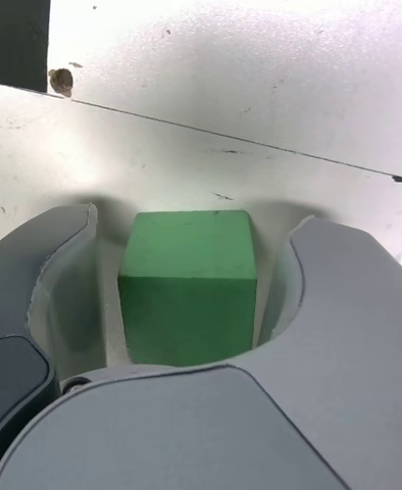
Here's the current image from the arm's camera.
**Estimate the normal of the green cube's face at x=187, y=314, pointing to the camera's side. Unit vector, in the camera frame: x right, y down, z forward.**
x=-0.03, y=0.48, z=-0.88

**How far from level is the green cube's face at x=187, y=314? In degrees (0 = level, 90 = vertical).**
4°

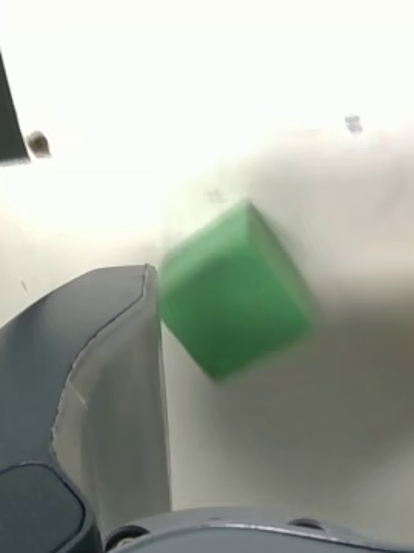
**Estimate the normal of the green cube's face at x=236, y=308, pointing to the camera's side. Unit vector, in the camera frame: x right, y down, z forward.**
x=-0.07, y=0.37, z=-0.93

